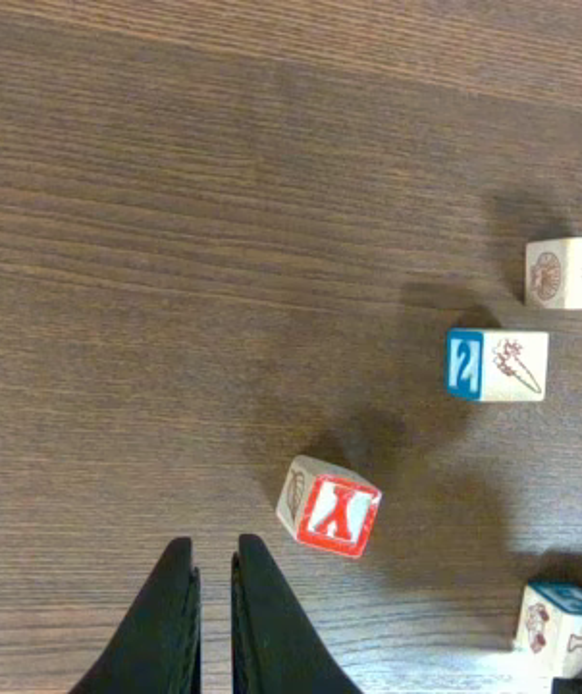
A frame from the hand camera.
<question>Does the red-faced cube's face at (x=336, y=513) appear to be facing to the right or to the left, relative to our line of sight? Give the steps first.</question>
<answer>Normal (right, down, forward): x=0.27, y=0.08, z=-0.96
Result: to the right</answer>
